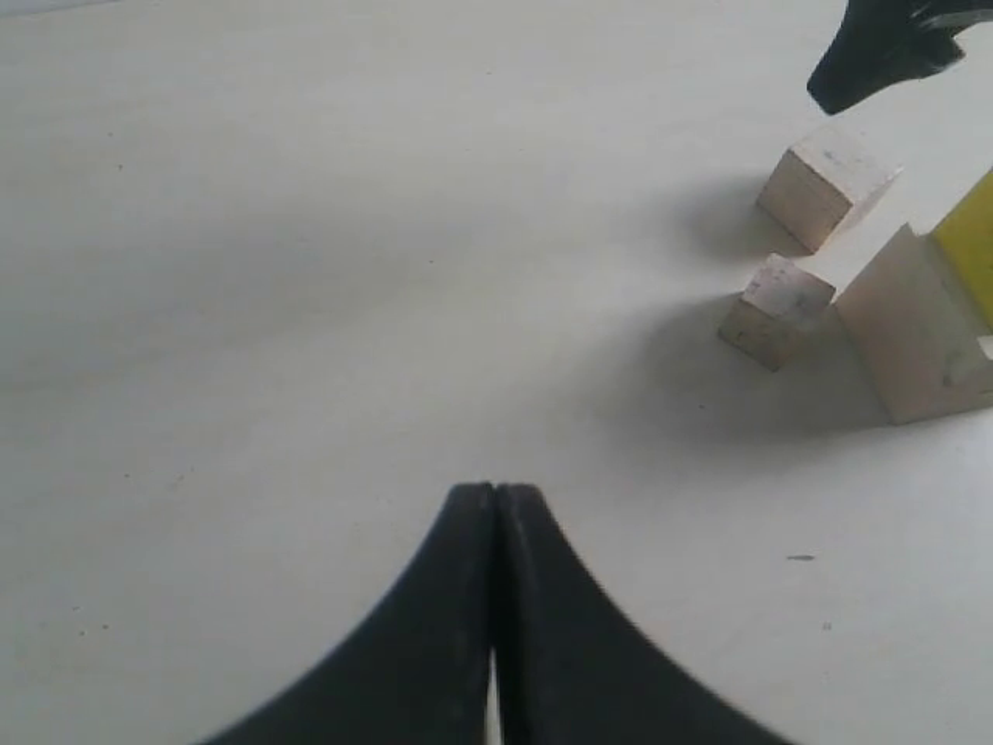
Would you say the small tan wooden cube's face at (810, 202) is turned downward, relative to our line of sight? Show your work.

Normal (right, down, forward): x=-0.79, y=0.51, z=-0.34
Result: Yes

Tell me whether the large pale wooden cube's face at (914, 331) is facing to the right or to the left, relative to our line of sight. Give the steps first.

Normal (right, down, forward): x=-0.97, y=0.17, z=-0.16
Result: Left

